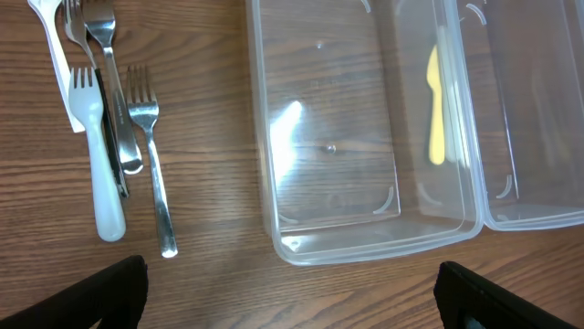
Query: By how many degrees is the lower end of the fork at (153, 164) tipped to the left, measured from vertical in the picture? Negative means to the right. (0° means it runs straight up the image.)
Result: -11
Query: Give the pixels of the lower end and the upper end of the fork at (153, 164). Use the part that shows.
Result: (171, 257) and (135, 66)
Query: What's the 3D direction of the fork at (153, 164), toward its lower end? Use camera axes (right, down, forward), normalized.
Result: (0.20, 0.98, -0.04)
